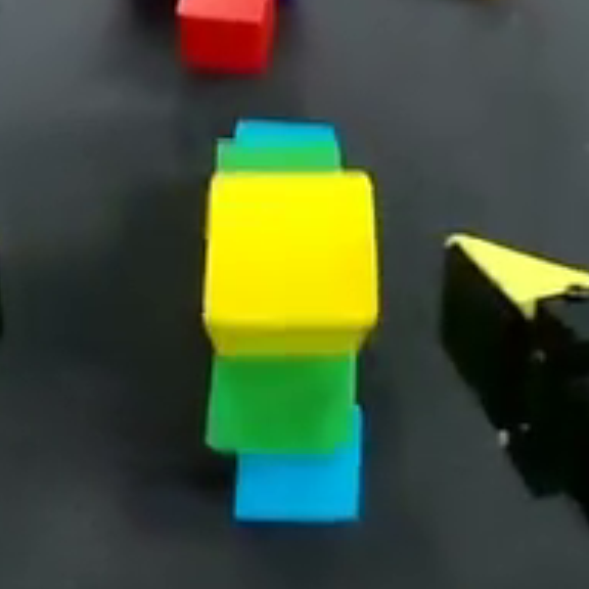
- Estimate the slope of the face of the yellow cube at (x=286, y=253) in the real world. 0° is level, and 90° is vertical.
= 0 degrees.
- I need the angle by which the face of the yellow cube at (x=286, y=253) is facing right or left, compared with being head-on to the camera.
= Right by 2 degrees.
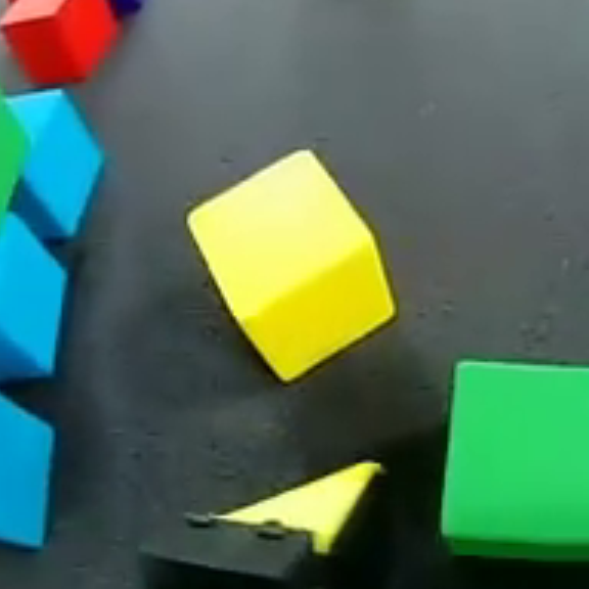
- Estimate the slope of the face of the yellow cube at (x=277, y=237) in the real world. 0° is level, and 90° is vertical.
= 1 degree.
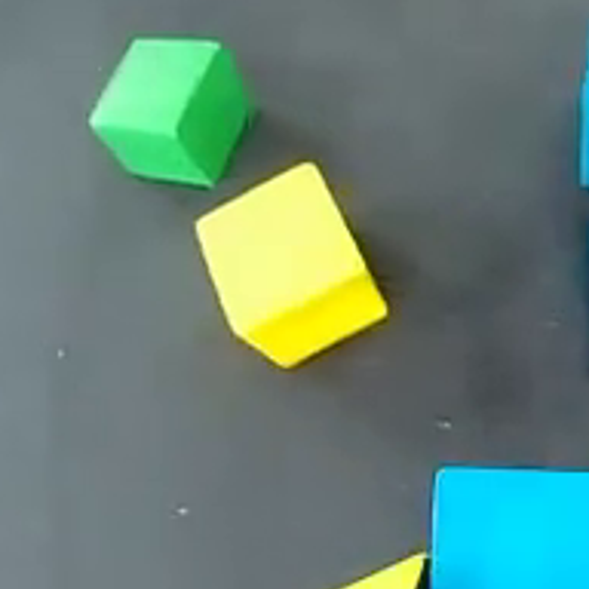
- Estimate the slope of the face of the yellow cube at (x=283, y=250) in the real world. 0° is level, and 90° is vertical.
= 2 degrees.
